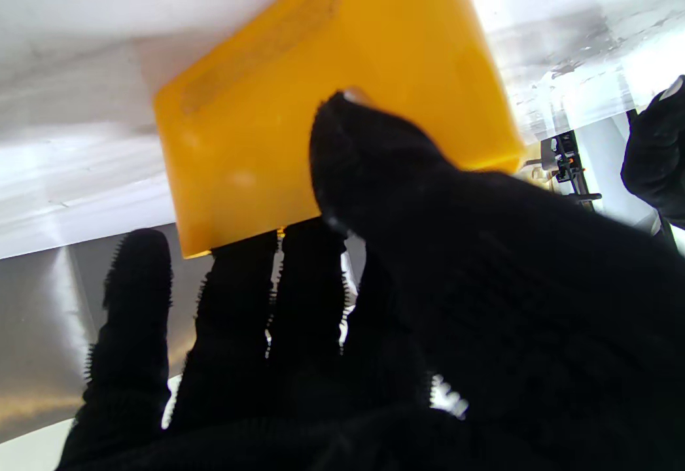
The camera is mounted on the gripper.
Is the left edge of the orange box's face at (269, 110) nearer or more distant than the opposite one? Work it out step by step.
Normal (right, down, forward): x=-0.35, y=0.07, z=-0.93
Result: More distant.
